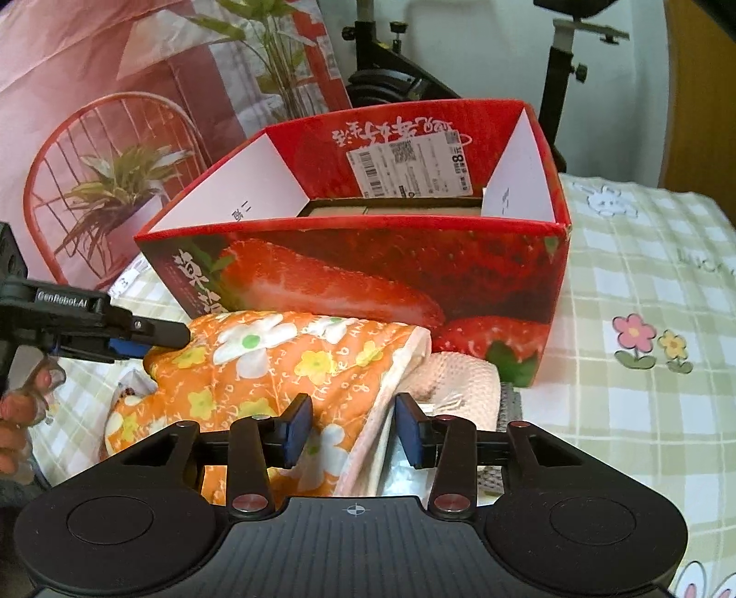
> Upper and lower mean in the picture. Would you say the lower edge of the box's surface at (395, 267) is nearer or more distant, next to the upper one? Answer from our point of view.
more distant
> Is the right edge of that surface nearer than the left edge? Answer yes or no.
yes
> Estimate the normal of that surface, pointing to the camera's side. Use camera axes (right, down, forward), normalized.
[-0.32, 0.70, -0.63]
